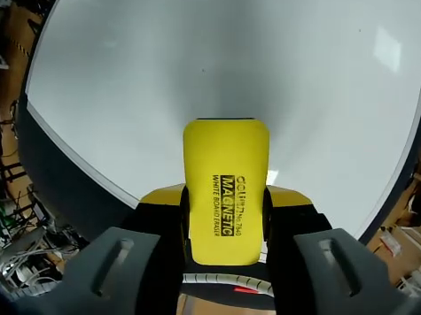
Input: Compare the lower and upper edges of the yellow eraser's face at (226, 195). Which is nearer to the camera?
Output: the upper edge
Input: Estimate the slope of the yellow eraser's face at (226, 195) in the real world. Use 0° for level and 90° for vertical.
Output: 7°
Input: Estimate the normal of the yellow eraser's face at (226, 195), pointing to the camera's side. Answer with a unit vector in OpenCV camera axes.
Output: [-0.07, 0.20, -0.98]
